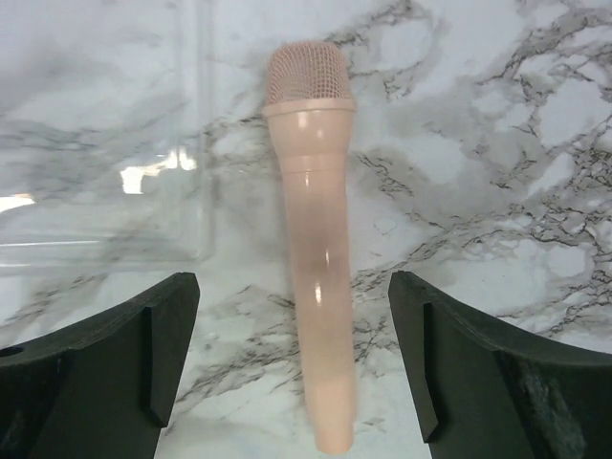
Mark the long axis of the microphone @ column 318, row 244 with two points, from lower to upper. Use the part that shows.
column 336, row 454 and column 301, row 42

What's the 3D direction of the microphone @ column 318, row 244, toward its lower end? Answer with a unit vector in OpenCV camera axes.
x=0.09, y=0.97, z=0.23

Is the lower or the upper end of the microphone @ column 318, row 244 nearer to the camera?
upper

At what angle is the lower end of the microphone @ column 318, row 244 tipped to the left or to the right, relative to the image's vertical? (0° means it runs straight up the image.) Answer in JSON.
{"direction": "right", "degrees": 5}

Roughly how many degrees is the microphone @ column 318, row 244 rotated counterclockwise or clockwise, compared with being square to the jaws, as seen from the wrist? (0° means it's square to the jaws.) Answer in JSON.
{"direction": "CCW", "degrees": 5}

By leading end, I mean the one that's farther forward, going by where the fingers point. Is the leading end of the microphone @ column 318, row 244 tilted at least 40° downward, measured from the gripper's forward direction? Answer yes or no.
no

